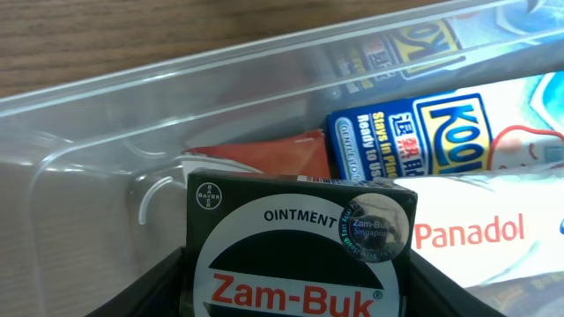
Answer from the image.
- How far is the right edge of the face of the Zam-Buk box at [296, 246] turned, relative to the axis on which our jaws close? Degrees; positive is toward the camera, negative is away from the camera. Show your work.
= Normal (right, down, forward): x=-0.09, y=0.00, z=-1.00
Line between the fingertips: x=1.00, y=0.01, z=-0.01
Result: 5
